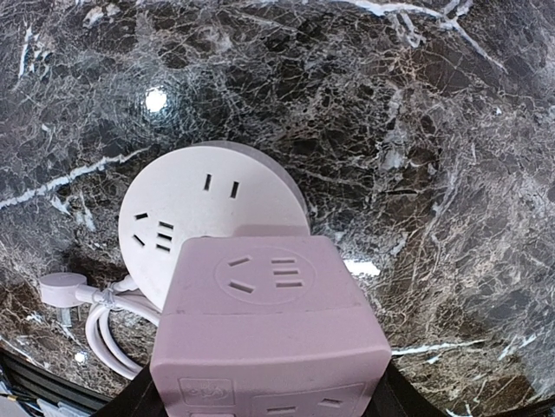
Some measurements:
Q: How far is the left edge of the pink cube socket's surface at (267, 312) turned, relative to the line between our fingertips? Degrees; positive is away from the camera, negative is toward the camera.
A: -4
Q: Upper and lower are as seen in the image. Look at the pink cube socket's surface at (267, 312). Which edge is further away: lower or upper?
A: the upper edge
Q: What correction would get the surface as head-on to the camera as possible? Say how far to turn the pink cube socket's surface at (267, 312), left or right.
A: turn it 4° left
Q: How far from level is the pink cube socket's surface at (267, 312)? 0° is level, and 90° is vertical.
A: 83°
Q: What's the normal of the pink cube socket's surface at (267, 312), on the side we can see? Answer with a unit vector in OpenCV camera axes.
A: [0.07, -0.92, -0.39]
